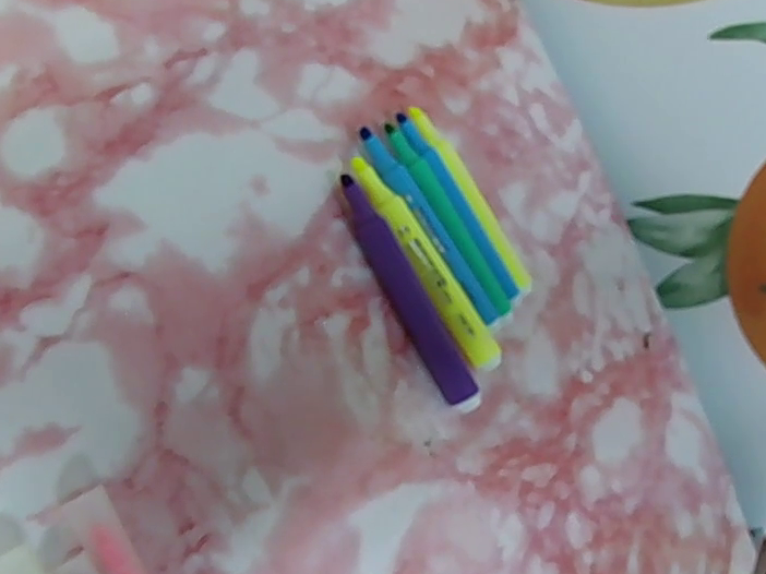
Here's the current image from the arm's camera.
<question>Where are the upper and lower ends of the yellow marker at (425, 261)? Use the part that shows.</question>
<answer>(358, 156) and (494, 368)</answer>
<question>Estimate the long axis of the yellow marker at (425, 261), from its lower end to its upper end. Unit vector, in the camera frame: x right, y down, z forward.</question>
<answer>(-0.55, -0.82, -0.16)</answer>
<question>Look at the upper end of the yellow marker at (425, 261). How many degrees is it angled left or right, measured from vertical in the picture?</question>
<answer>left by 33°</answer>
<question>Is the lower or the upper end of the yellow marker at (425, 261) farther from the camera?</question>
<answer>the lower end</answer>
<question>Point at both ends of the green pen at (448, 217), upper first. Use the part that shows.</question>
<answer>(387, 122) and (509, 313)</answer>
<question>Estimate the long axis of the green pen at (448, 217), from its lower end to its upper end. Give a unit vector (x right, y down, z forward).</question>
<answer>(-0.55, -0.83, -0.10)</answer>
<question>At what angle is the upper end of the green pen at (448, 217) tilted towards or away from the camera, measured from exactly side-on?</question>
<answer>towards the camera by 4°</answer>
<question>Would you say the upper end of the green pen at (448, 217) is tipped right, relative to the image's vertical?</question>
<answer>no</answer>
